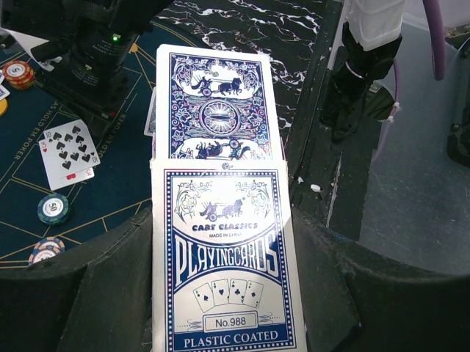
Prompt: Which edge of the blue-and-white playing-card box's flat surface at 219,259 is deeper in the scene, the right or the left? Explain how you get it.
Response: Normal (right, down, forward): (0.20, -0.32, -0.93)
Result: Right

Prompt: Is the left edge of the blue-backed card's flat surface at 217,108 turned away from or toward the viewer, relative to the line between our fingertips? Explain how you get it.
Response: Normal (right, down, forward): (0.21, -0.34, -0.92)
Line between the fingertips: (1.00, 0.01, 0.02)
Result: Toward

